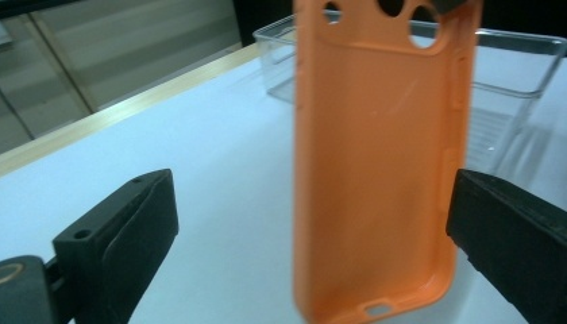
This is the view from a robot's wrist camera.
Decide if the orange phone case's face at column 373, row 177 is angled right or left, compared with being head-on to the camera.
right

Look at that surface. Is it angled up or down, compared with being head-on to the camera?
down

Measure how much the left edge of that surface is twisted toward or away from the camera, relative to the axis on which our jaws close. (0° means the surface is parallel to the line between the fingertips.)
toward by 16°

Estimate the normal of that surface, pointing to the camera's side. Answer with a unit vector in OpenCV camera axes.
[0.28, 0.12, -0.95]

